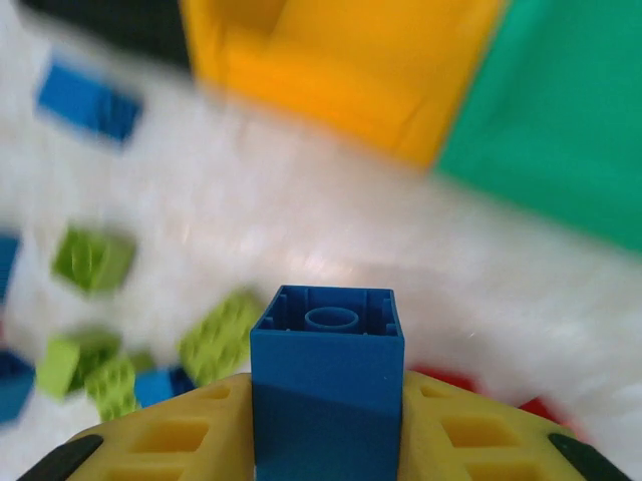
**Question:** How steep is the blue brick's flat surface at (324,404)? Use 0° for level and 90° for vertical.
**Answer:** 12 degrees

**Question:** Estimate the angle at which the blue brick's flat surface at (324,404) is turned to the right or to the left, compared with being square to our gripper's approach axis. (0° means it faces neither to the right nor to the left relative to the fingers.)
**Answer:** 6 degrees left

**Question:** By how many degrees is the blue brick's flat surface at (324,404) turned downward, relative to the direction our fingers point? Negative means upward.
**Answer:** -17

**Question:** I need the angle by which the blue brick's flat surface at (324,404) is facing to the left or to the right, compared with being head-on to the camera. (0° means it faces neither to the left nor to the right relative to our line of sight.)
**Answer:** 6 degrees left

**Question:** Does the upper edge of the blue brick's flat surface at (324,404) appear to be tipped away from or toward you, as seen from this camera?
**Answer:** toward

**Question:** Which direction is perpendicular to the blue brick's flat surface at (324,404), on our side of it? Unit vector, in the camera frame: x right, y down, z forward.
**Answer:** [-0.11, 0.14, -0.98]

